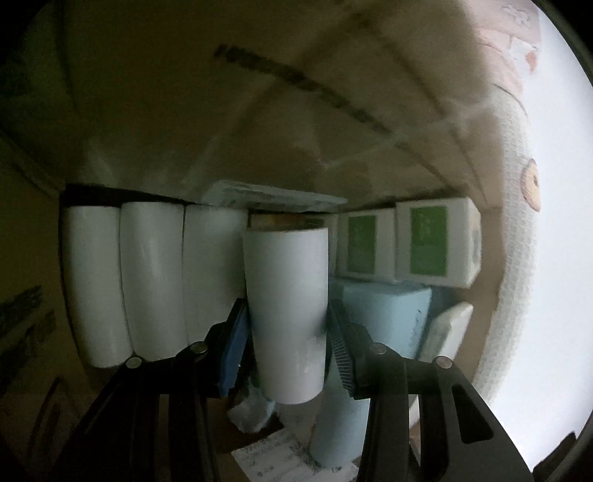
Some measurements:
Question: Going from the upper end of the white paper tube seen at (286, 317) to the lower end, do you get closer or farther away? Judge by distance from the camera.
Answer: Farther away.

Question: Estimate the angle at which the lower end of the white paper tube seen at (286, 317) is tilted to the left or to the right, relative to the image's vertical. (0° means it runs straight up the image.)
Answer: 5 degrees to the right.

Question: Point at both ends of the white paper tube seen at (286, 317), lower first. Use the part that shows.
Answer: (294, 403) and (280, 229)

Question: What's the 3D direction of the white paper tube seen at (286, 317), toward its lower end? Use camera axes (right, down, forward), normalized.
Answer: (0.06, 0.98, 0.17)

